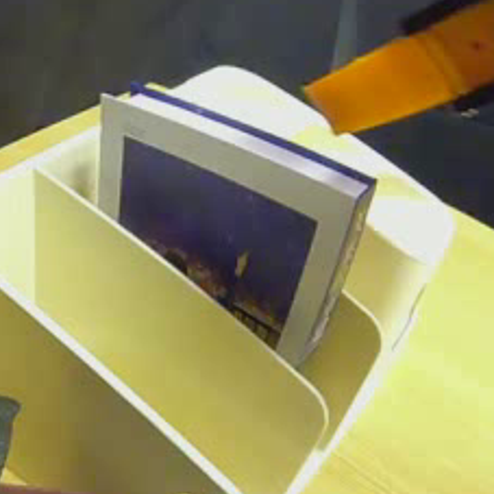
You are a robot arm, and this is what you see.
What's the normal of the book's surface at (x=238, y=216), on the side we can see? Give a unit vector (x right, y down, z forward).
x=-0.51, y=0.41, z=-0.76
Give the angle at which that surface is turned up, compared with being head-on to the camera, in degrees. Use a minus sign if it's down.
-26
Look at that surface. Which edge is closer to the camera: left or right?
Right.
